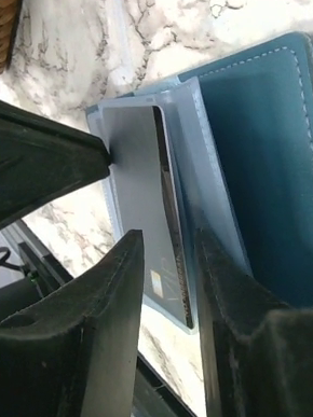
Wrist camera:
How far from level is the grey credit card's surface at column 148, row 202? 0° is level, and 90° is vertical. 4°
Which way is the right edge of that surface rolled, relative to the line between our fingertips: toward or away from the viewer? toward the viewer
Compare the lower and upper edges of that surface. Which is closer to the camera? the upper edge
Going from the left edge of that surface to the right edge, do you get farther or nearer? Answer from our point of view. nearer
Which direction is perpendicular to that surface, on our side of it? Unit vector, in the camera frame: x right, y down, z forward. [-0.86, 0.27, -0.43]
